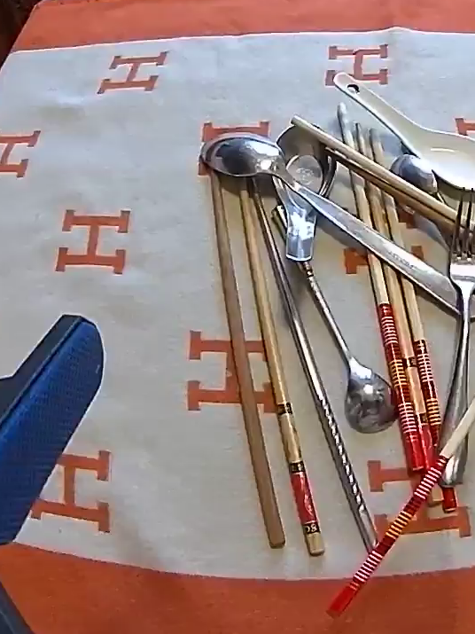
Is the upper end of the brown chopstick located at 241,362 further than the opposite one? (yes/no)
yes
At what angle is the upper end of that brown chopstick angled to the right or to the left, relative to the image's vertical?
left by 10°
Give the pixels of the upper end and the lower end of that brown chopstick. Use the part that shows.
214,173 and 277,548
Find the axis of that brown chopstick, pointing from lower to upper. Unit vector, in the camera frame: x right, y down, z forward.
[-0.14, -0.91, 0.40]
